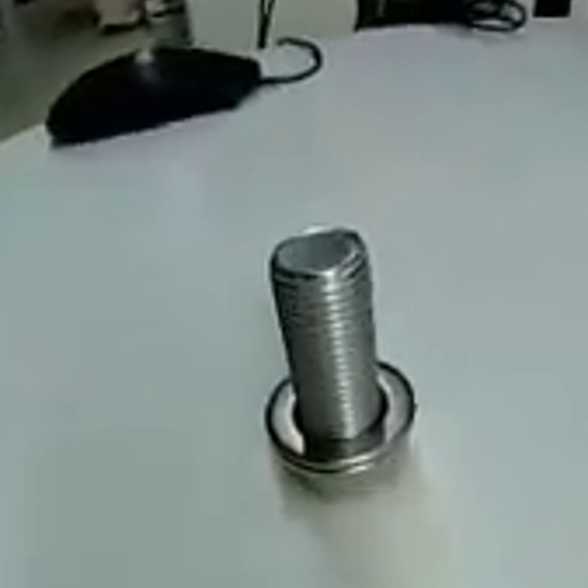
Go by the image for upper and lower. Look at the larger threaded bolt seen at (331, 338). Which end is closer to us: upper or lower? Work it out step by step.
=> Ends: lower (346, 447); upper (319, 230)
Axis, upper to lower (right, down, forward): x=0.14, y=0.80, z=0.59
Result: Upper.
